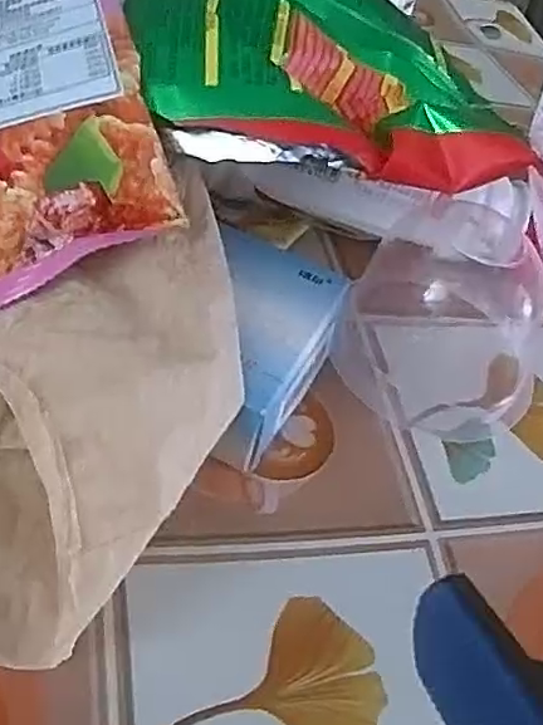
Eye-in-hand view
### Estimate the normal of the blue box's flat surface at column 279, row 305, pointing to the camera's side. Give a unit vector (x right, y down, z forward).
[0.23, -0.62, -0.75]

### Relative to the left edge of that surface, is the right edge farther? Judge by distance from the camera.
Yes

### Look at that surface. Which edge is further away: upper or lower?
Upper

